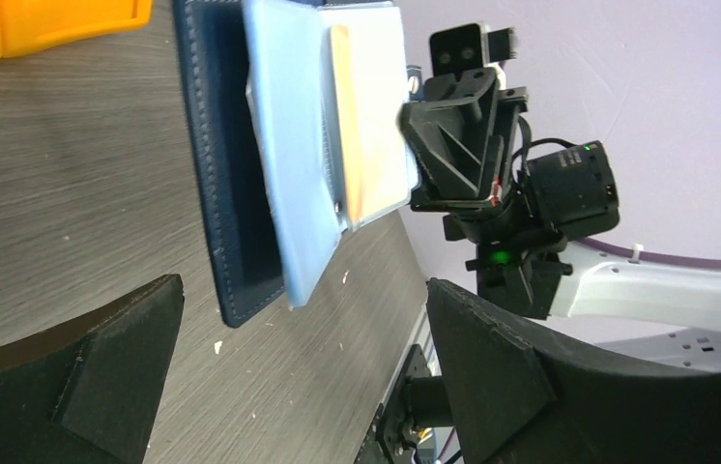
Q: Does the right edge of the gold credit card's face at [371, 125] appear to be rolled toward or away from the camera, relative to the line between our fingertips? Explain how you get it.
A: Normal (right, down, forward): (0.81, 0.10, -0.58)
Line between the fingertips: (0.99, 0.00, 0.12)
Result: Away.
